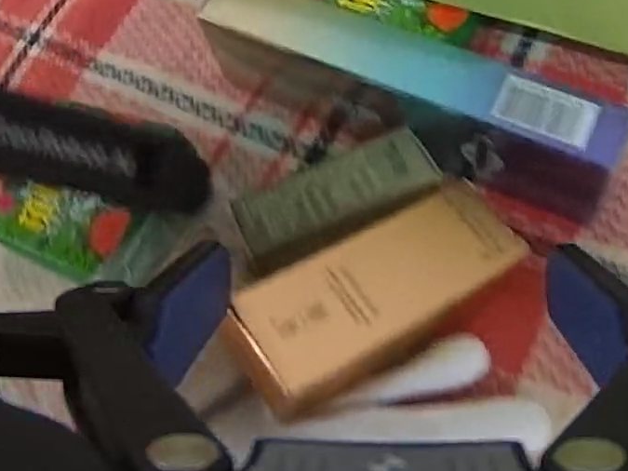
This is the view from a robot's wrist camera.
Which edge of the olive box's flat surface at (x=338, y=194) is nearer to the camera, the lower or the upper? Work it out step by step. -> Normal (right, down, forward): [-0.20, -0.47, -0.86]
Result: the lower edge
